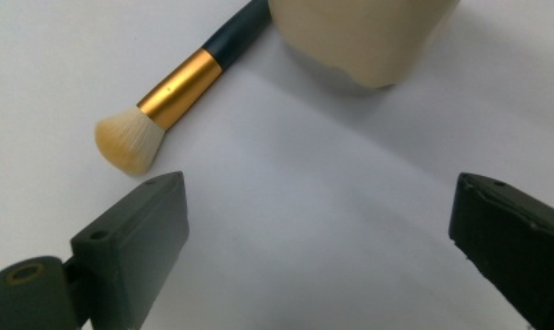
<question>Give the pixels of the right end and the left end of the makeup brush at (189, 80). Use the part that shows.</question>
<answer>(268, 4) and (107, 160)</answer>
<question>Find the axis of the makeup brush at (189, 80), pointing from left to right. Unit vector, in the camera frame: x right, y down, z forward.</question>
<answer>(0.66, -0.74, 0.16)</answer>
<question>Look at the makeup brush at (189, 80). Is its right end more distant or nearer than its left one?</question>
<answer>more distant</answer>
